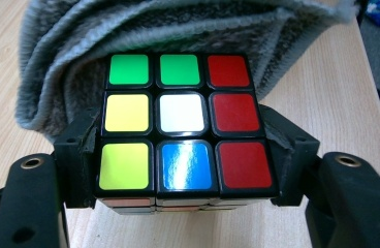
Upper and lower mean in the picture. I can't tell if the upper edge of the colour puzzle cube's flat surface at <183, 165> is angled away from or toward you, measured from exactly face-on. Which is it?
away from me
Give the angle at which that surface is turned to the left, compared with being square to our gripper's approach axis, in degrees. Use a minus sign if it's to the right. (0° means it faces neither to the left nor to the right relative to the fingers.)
0
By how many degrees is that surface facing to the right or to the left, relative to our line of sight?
to the right by 6 deg
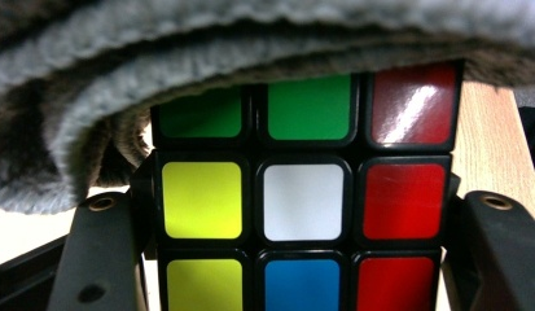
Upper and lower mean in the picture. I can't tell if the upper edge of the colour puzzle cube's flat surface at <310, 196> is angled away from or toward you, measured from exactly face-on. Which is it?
toward me
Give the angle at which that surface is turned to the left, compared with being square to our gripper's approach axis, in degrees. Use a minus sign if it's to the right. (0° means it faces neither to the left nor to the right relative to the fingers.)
1
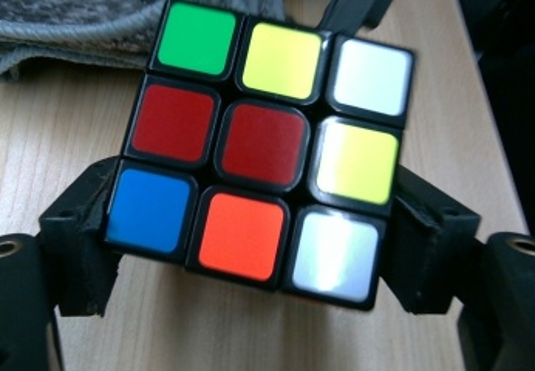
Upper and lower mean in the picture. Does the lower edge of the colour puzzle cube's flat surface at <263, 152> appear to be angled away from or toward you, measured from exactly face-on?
toward me
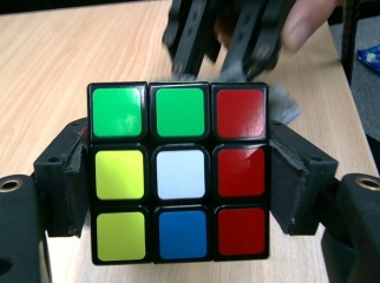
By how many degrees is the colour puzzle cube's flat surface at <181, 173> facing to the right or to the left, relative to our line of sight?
to the right by 6 deg
